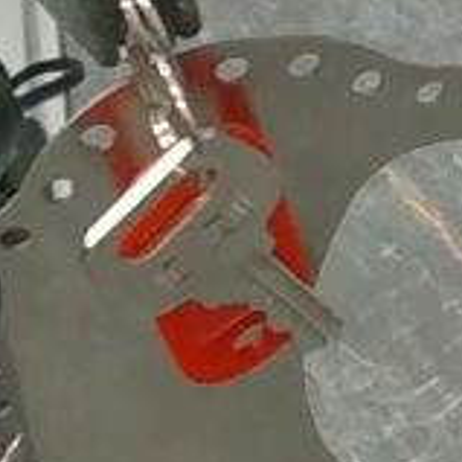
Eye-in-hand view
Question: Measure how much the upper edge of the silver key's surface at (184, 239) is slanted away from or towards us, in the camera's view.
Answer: Towards by 24 deg.

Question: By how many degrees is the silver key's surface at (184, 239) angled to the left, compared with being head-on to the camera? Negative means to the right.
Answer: 7

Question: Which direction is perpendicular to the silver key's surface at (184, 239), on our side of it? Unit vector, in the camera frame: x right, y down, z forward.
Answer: [-0.08, 0.40, -0.91]

